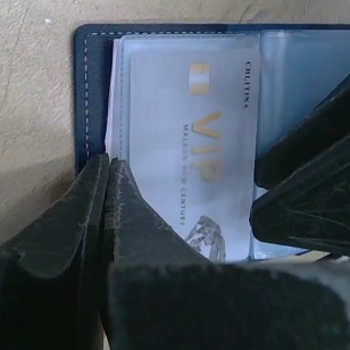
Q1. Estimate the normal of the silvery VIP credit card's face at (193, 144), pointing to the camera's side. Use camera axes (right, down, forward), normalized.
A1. [0.48, 0.30, -0.83]

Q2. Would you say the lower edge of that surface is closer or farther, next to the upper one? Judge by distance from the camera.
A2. Farther

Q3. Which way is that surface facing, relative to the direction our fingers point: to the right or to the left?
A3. Right

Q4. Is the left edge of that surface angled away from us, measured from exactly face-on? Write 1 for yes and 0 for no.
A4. 0

